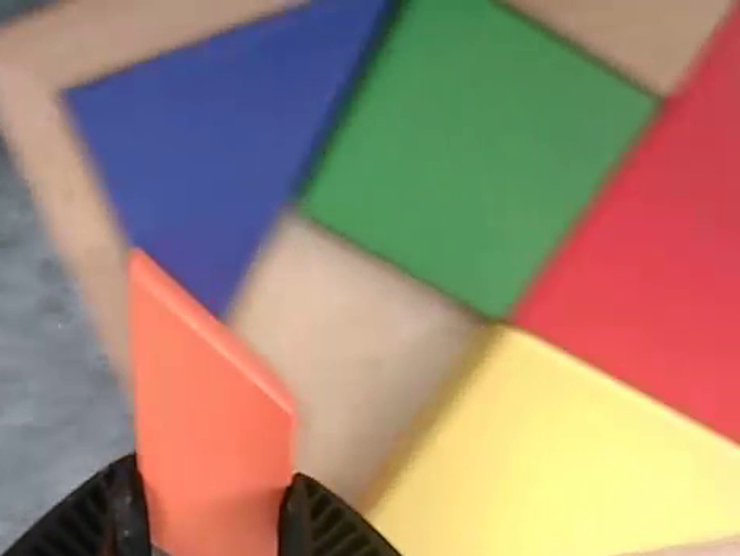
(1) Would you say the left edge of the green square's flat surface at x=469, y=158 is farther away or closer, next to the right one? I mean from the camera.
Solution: Closer.
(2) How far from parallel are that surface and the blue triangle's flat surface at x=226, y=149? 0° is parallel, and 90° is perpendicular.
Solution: 1 degree.
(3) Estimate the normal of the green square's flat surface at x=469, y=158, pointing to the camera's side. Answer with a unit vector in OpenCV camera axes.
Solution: [0.11, 0.32, -0.94]
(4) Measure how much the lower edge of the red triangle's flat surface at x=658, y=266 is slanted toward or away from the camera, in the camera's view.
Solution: 19 degrees away.
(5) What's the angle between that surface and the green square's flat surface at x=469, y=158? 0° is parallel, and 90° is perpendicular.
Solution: 2 degrees.
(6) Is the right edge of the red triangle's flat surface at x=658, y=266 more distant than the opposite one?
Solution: Yes.
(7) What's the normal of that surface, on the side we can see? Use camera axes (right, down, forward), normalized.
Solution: [0.13, 0.30, -0.95]
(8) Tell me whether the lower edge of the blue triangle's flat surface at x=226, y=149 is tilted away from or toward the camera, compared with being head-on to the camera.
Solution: Away.
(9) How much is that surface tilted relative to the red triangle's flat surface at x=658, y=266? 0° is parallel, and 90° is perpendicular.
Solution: 3 degrees.
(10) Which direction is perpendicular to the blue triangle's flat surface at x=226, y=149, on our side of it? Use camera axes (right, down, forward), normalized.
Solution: [0.10, 0.33, -0.94]
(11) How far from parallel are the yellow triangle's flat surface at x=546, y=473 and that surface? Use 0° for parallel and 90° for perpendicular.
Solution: 2 degrees.
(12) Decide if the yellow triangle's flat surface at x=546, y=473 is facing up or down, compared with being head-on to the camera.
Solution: Down.
